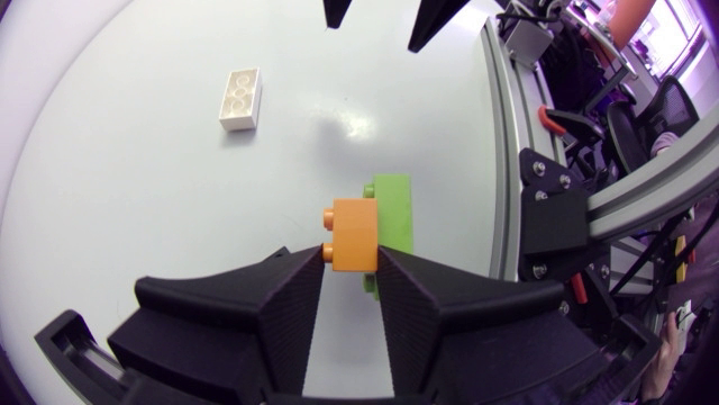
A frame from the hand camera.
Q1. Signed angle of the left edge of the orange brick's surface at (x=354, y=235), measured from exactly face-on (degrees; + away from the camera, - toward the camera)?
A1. -2

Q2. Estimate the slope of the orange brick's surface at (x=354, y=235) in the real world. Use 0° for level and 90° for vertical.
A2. 8°.

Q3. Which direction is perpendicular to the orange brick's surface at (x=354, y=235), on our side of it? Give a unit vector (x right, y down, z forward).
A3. (0.05, -0.19, -0.98)

